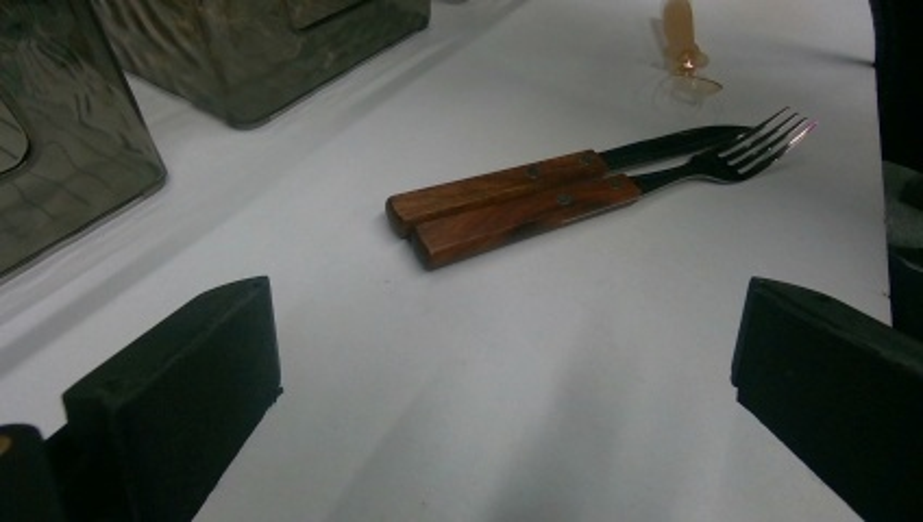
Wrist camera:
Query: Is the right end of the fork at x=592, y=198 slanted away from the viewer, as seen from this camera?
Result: yes
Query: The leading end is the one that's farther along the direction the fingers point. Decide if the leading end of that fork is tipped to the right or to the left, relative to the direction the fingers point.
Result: right
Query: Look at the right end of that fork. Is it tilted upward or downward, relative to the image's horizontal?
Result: up
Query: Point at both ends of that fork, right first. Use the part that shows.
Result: x=818, y=136 and x=413, y=247
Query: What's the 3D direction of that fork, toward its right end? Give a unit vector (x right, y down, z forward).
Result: x=0.88, y=-0.26, z=0.39
